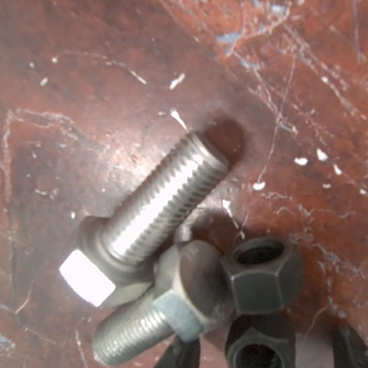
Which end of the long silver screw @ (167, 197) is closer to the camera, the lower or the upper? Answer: upper
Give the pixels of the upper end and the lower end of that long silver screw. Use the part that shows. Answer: (215, 146) and (112, 256)
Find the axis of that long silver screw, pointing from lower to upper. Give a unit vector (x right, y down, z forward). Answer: (0.65, -0.67, -0.34)
